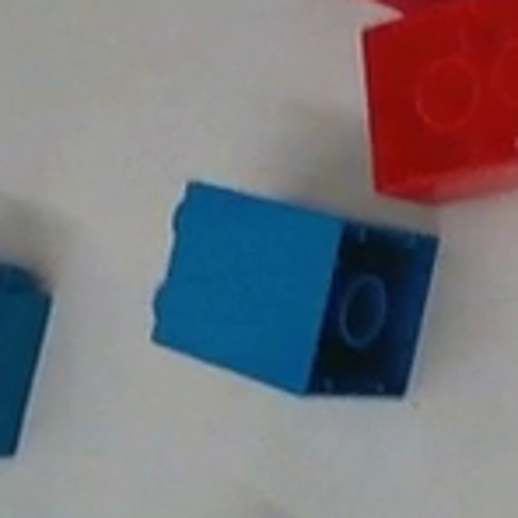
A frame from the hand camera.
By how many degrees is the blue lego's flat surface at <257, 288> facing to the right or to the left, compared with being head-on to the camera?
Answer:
to the left by 40°
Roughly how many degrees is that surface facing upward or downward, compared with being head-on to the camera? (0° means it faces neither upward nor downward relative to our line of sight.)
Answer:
upward by 6°
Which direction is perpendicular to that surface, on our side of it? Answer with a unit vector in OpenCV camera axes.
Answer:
[-0.64, -0.09, -0.76]
